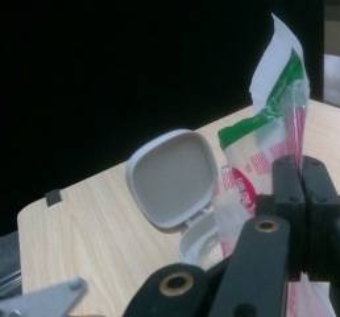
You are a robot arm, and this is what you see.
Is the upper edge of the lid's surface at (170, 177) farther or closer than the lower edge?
Closer.
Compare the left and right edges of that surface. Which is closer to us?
The left edge.
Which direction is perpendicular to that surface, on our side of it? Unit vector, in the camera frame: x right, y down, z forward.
x=0.53, y=0.28, z=-0.80
